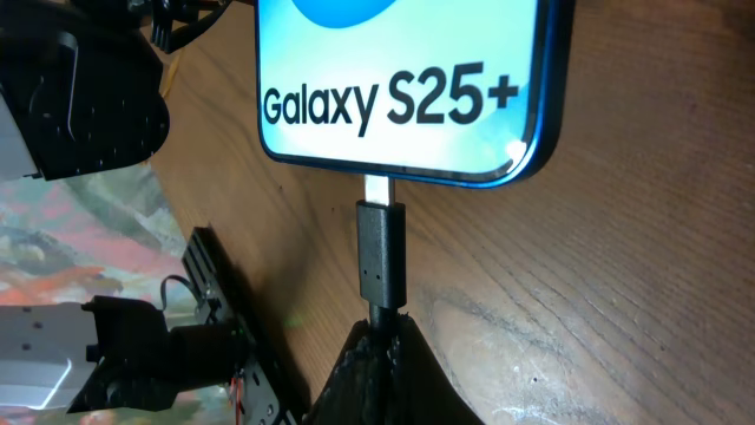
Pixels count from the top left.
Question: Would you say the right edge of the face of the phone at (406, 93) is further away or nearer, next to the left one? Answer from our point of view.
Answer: nearer

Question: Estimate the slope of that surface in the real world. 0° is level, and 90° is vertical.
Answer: 14 degrees

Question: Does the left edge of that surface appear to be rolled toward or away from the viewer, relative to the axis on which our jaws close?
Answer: away

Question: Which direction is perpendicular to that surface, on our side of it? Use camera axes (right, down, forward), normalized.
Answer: [-0.69, 0.13, -0.71]

